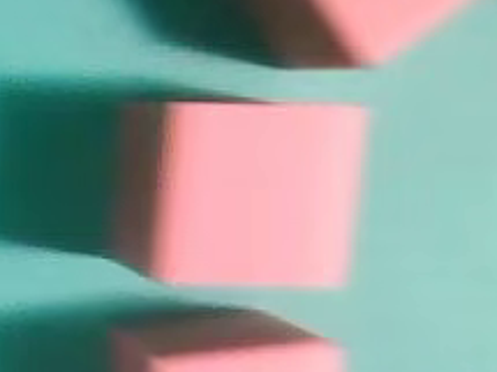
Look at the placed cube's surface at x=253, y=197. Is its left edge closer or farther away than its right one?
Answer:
closer
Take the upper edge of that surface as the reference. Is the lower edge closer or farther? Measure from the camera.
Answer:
farther
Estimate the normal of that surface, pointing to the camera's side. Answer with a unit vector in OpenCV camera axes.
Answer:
[0.36, 0.14, -0.92]
